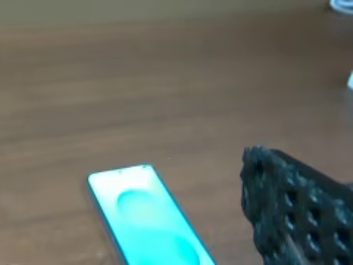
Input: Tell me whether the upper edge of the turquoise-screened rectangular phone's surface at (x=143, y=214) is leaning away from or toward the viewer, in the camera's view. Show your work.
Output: Normal (right, down, forward): (0.20, -0.75, -0.63)
Result: Away.
